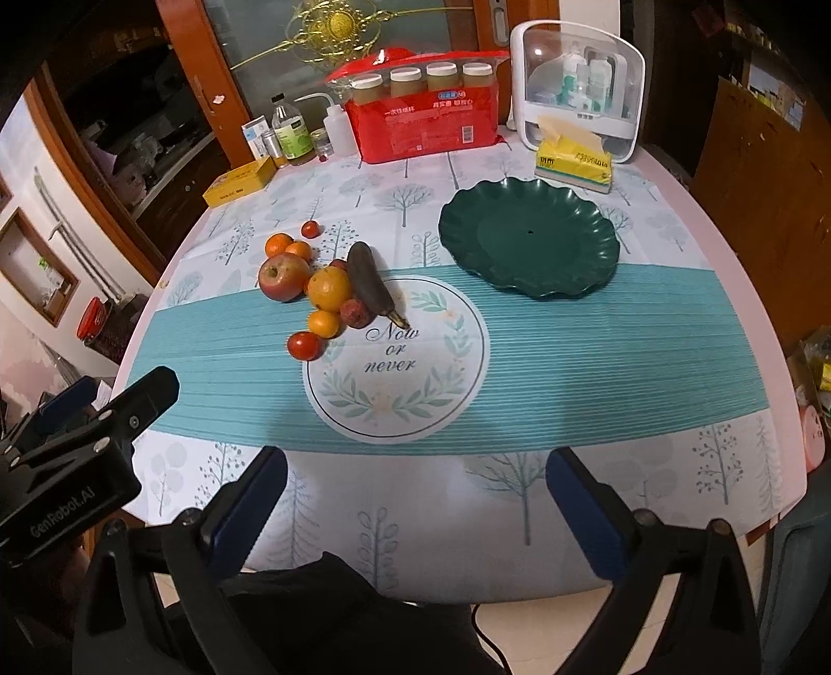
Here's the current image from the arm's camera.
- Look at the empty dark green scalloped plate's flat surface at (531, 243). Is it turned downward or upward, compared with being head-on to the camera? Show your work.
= Normal (right, down, forward): [-0.17, -0.52, -0.84]
Result: Up.
